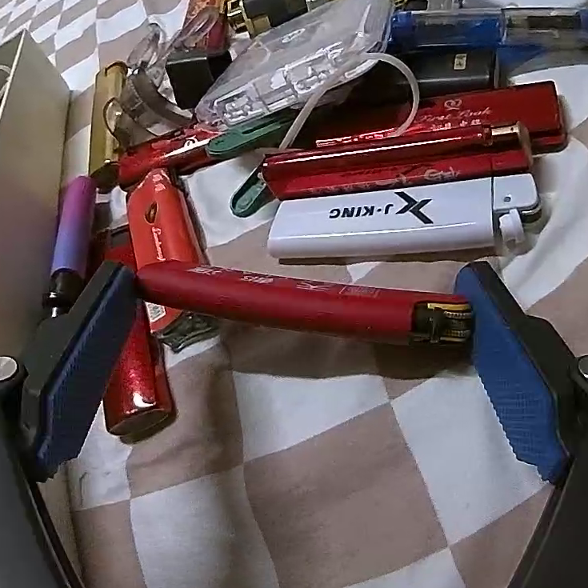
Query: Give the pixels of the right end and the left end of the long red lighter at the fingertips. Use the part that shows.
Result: (474, 324) and (134, 274)
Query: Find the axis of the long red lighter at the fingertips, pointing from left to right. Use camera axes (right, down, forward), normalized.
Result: [0.97, 0.14, -0.20]
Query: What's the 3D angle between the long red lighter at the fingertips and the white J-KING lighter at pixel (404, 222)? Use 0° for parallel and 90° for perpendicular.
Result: 19 degrees
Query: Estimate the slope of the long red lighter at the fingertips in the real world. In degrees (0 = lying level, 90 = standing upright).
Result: 17 degrees
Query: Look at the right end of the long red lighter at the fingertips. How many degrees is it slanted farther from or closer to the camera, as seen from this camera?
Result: closer by 11 degrees
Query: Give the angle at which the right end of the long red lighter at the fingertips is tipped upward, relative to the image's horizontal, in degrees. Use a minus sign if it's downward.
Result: -8
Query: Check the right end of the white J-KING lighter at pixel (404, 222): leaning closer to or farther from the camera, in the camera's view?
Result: closer
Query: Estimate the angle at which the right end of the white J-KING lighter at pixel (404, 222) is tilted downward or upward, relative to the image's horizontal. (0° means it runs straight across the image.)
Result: up by 7 degrees
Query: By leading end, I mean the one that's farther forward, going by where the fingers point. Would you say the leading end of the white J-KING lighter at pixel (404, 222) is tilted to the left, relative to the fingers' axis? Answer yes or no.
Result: yes
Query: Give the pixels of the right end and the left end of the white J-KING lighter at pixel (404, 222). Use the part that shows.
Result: (541, 202) and (266, 236)
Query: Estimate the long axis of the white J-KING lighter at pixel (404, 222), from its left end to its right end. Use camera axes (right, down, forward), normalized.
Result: [0.89, -0.03, -0.46]
